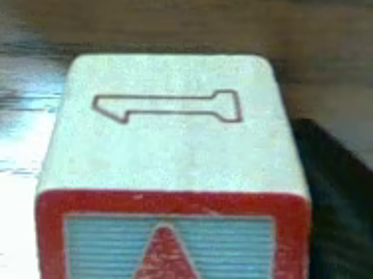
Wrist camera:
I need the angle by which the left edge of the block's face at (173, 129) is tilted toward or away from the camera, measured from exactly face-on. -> 2° toward
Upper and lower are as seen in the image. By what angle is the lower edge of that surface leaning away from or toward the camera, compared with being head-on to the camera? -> 55° toward
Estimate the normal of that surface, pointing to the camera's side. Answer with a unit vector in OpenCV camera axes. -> (0.02, -0.81, -0.59)
